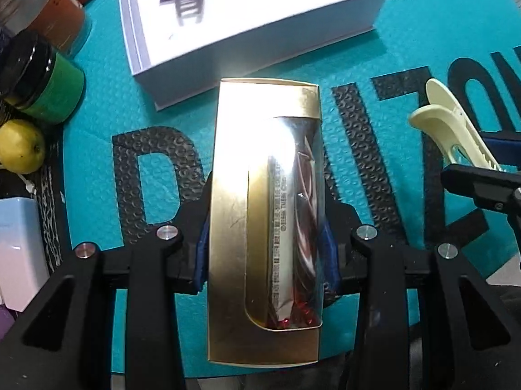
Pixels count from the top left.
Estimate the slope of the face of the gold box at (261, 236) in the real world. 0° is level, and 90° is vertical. 7 degrees
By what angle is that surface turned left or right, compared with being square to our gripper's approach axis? right by 7 degrees
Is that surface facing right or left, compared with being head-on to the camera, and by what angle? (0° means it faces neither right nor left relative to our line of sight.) right by 6 degrees
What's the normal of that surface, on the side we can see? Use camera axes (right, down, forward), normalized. x=0.10, y=-0.06, z=-0.99
